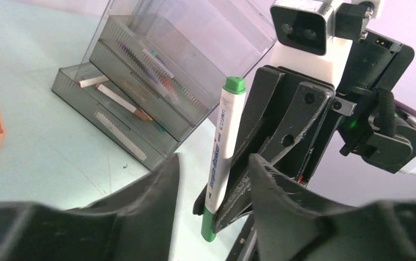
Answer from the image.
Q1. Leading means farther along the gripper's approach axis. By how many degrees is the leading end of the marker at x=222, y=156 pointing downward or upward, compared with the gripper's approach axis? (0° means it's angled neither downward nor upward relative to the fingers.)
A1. upward by 67 degrees

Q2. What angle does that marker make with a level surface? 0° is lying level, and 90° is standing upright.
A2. 58 degrees

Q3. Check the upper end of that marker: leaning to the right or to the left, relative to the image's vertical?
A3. to the right

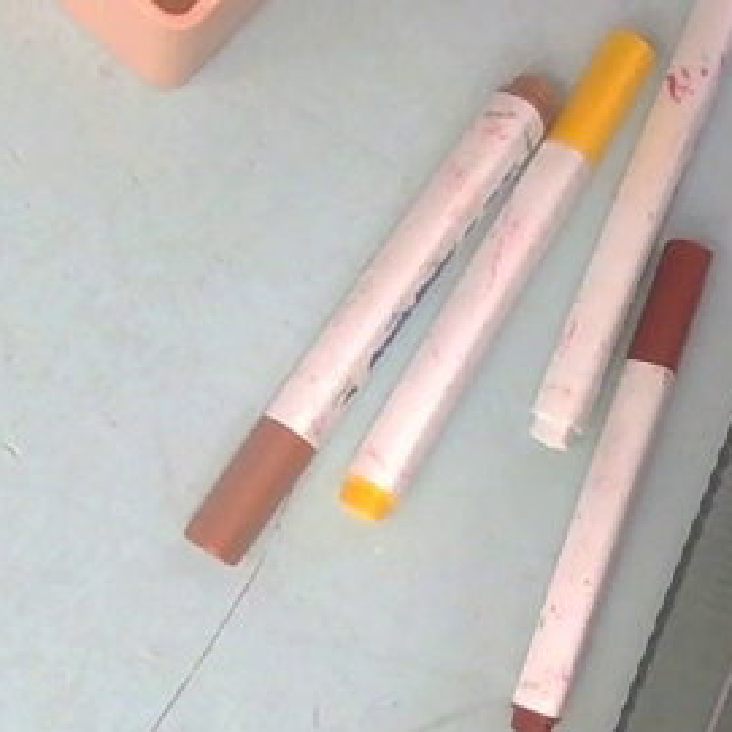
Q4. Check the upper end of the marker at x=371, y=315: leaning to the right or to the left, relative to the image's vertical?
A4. to the right

